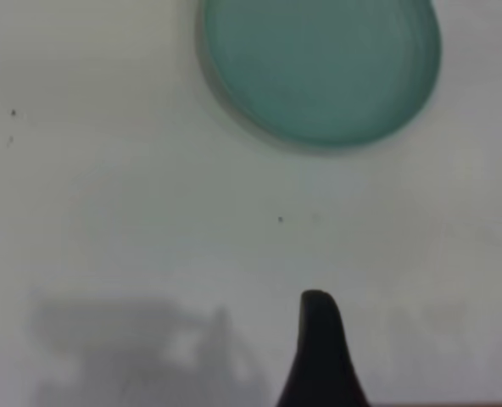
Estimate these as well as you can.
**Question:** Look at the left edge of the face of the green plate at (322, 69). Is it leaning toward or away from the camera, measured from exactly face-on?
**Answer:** Toward.

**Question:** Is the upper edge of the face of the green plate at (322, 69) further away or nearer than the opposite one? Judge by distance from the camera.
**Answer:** Further away.

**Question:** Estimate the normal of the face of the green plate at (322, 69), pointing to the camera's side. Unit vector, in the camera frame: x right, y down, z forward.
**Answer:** x=0.21, y=-0.18, z=-0.96

